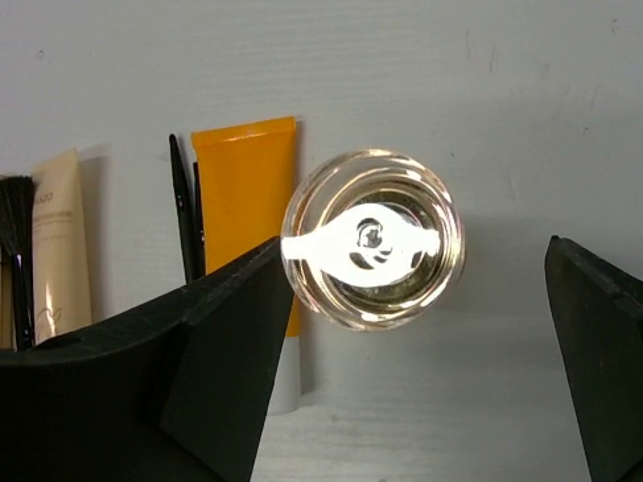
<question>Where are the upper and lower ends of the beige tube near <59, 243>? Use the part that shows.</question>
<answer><56, 149> and <63, 338></answer>
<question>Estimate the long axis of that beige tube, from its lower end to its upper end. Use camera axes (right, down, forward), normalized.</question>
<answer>x=-0.15, y=-0.98, z=0.13</answer>
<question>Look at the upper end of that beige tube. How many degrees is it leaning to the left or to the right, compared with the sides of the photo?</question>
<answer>To the left by 2 degrees</answer>
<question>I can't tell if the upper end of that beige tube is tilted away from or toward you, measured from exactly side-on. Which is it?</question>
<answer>Away from me</answer>
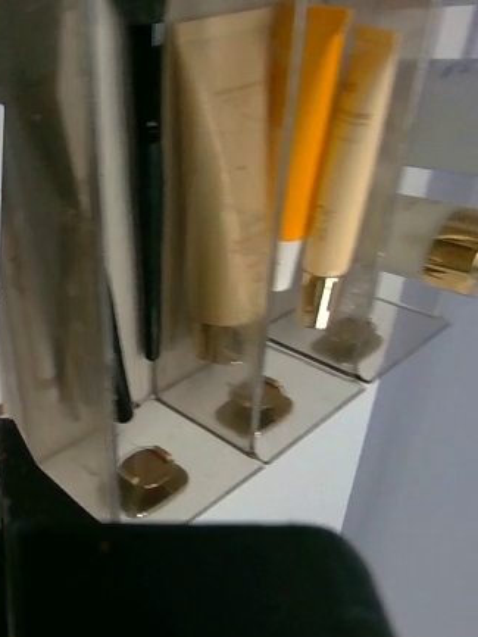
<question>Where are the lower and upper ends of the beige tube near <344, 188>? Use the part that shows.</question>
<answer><313, 327> and <382, 23></answer>
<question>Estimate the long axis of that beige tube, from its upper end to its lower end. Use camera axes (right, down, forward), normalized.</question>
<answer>x=-0.09, y=0.84, z=0.54</answer>
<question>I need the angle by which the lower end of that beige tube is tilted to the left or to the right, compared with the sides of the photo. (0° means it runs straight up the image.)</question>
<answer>To the left by 13 degrees</answer>
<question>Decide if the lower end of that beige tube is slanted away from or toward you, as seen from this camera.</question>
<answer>Away from me</answer>
